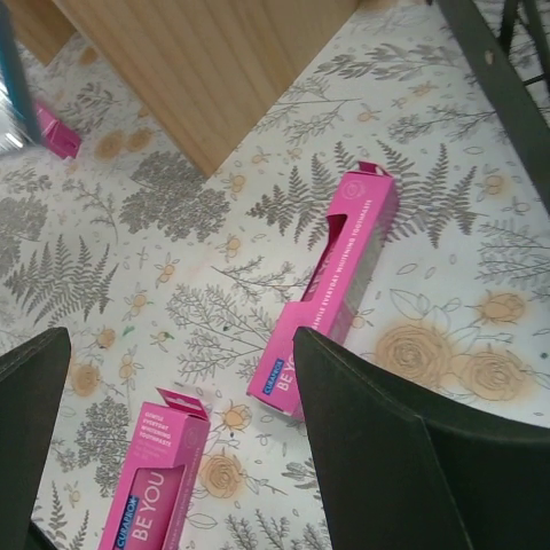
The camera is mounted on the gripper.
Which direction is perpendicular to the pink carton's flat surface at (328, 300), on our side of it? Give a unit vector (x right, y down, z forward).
x=-0.37, y=-0.39, z=-0.85
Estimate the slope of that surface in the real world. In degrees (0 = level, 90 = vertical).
3°
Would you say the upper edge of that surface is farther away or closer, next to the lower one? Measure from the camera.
farther away
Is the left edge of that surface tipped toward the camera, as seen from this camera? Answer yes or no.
no
